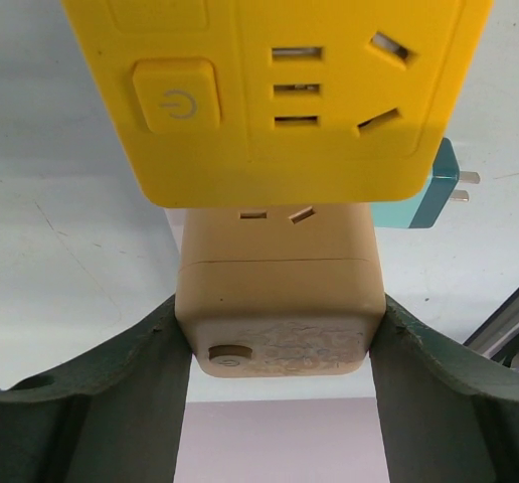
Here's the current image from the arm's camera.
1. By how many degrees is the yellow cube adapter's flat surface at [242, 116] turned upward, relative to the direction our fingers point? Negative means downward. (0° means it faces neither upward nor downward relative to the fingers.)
-6
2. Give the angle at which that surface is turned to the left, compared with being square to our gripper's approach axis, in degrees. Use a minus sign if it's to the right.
-3
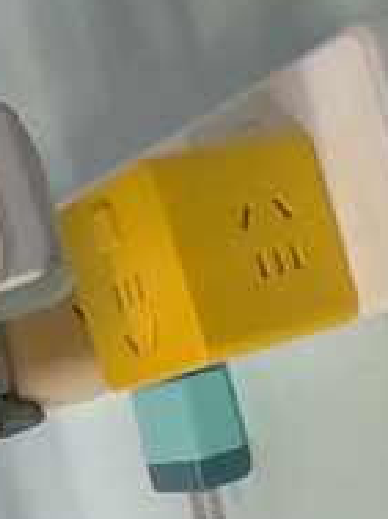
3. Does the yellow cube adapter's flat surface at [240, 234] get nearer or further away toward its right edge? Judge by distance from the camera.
Further away.
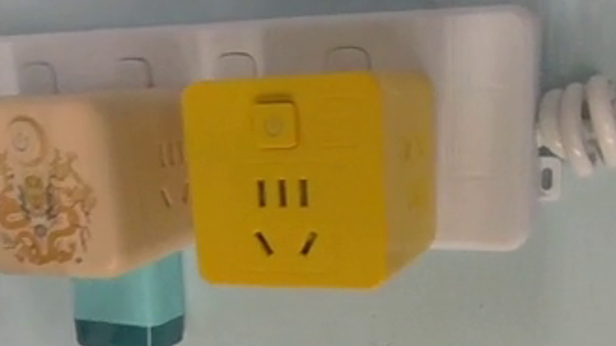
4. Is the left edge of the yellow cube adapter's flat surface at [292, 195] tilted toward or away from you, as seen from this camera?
Away from me.
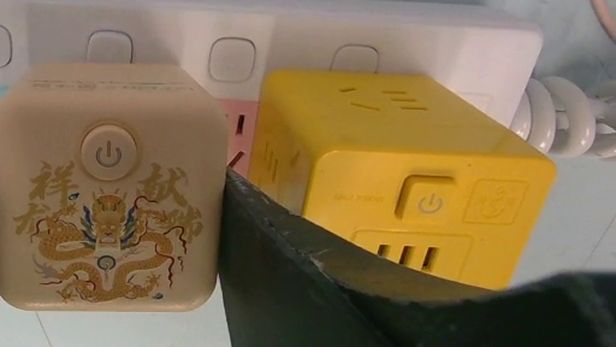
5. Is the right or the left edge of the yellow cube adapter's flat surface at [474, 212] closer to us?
The left edge.
